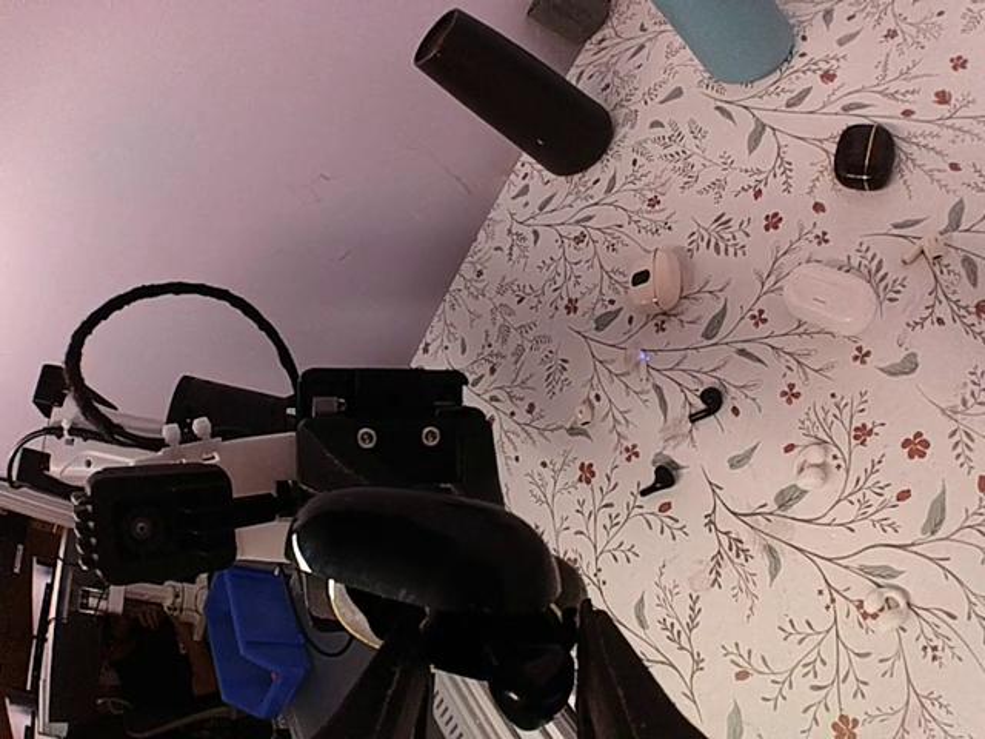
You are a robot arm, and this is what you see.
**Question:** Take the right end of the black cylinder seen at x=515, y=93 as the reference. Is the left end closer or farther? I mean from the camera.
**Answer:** Closer

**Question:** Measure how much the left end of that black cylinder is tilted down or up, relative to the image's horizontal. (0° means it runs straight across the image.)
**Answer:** 36° up

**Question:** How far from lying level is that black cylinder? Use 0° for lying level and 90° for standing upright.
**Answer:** 88°

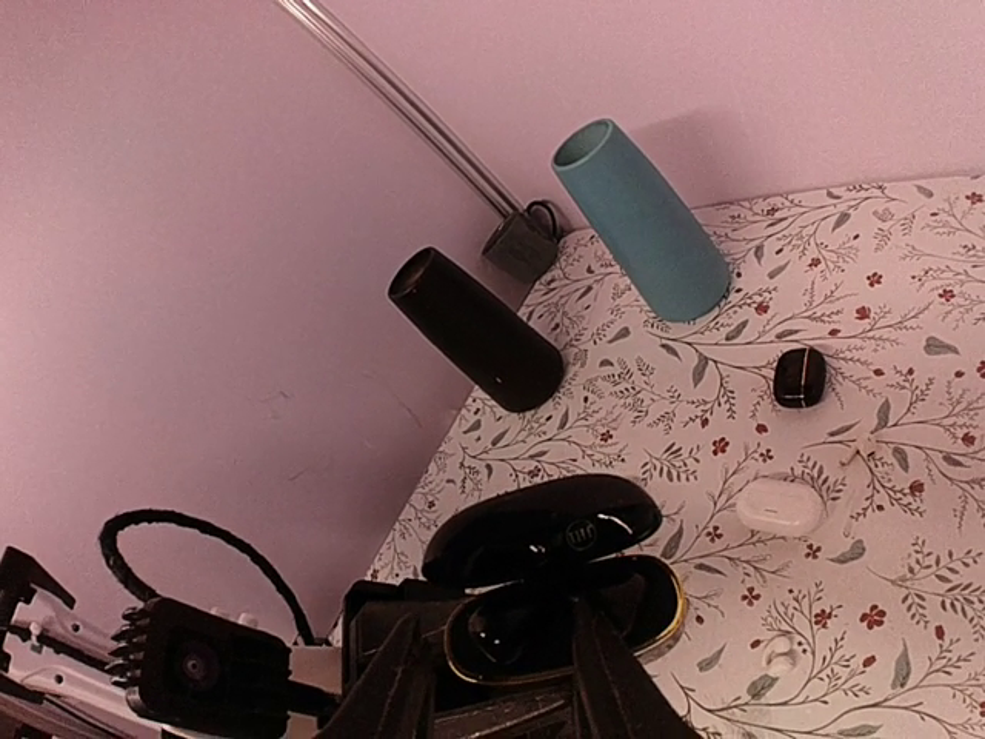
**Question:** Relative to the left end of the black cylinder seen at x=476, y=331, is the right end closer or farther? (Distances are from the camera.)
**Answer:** Farther

